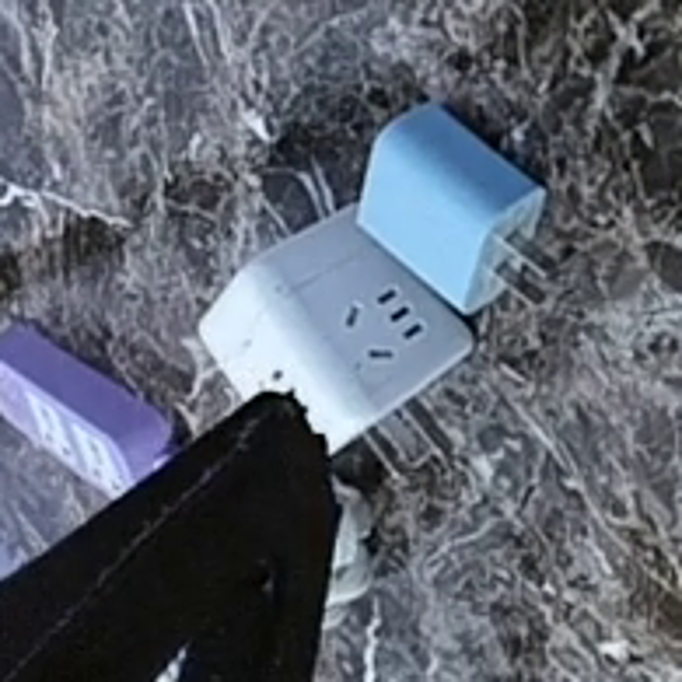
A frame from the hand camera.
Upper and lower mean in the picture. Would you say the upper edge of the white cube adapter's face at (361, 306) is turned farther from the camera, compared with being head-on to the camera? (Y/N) Y
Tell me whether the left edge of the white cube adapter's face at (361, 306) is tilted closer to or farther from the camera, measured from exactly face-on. closer
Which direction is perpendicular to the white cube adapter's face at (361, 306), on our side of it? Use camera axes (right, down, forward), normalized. [0.37, -0.31, -0.88]
